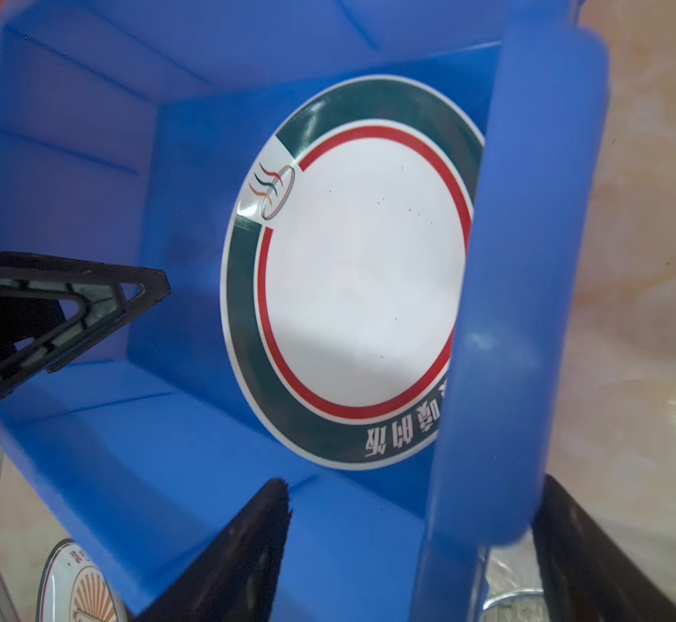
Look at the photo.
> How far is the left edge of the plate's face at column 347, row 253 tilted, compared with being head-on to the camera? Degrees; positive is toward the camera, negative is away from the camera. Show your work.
Normal (right, down, forward): [-0.62, 0.00, -0.79]
Result: -37
